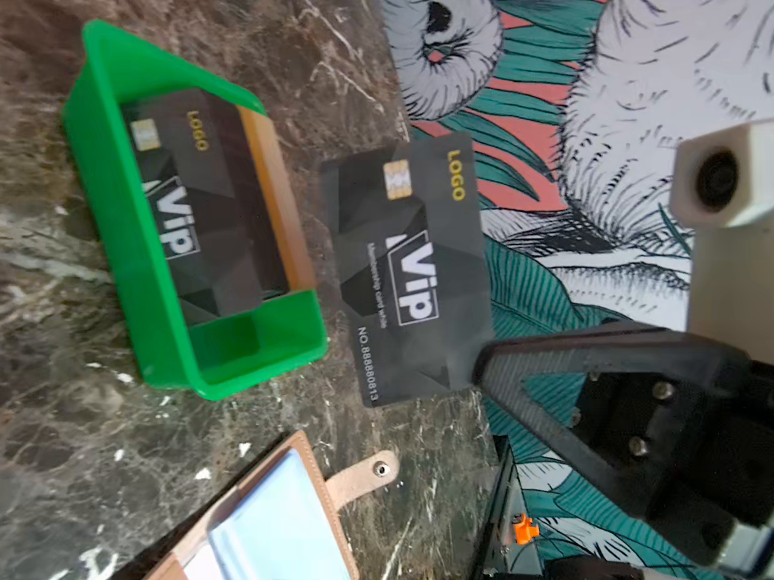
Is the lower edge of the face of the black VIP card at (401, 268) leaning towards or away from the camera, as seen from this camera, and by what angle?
away by 2°

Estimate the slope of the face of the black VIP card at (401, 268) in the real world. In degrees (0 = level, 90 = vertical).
62°

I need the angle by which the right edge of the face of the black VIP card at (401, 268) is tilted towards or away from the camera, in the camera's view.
away by 7°

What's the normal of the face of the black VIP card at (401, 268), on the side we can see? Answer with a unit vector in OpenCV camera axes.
x=0.09, y=0.07, z=-0.99

